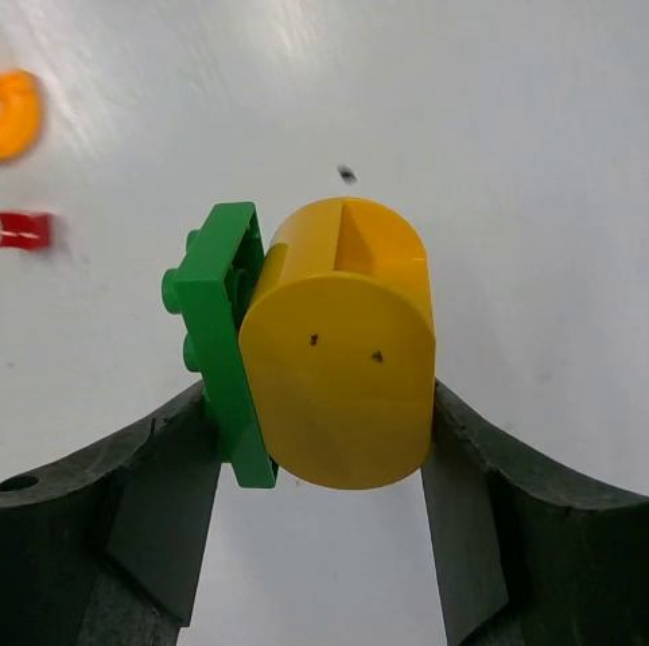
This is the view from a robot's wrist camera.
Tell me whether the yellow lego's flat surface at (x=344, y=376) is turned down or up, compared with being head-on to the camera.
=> Down.
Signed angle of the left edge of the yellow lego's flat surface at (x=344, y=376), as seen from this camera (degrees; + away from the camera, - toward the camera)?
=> 5
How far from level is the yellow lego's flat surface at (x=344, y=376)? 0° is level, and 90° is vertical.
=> 24 degrees.
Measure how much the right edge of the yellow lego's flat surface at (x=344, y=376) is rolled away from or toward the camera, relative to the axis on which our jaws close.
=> Toward by 3 degrees.
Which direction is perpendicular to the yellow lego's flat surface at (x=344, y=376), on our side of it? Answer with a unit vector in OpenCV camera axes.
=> x=-0.09, y=0.62, z=-0.78
